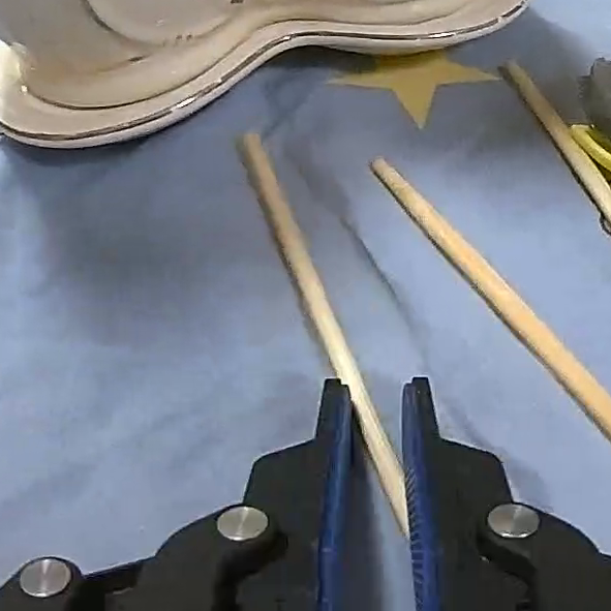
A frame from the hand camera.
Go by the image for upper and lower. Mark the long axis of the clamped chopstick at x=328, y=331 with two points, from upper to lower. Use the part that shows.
x=245, y=135 and x=416, y=525

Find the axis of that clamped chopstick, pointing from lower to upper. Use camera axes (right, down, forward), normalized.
(-0.32, -0.78, 0.54)

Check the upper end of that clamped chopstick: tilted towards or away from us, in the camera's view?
Away.

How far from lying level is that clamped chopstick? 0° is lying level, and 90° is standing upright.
1 degree.

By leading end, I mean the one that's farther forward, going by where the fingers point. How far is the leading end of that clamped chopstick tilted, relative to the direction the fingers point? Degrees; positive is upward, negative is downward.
36

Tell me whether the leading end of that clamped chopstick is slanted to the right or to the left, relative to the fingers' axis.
Left.

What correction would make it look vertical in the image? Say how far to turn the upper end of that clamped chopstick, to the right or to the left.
Turn it right by 24 degrees.

